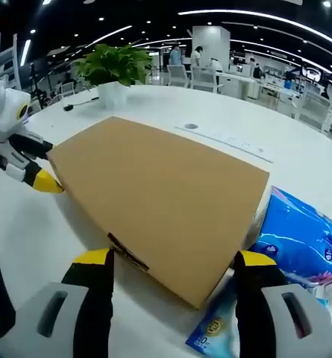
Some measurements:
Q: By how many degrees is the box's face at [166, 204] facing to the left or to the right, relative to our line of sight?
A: to the left by 6°
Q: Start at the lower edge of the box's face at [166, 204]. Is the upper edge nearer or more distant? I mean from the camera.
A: more distant
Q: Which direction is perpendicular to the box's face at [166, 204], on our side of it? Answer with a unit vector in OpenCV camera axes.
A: (-0.09, -0.71, -0.70)
